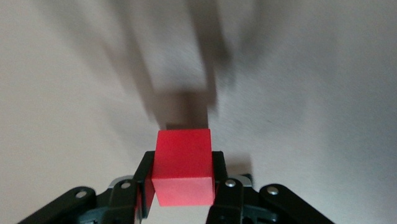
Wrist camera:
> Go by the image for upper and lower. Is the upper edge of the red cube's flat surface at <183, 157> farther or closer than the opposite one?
farther
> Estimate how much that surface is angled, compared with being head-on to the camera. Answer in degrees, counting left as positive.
5
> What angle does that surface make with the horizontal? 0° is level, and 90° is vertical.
87 degrees
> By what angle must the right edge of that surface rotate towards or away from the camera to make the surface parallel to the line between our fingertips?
turn it away from the camera by 1 degree
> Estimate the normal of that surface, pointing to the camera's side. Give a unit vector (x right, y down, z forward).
(-0.03, -0.71, -0.70)
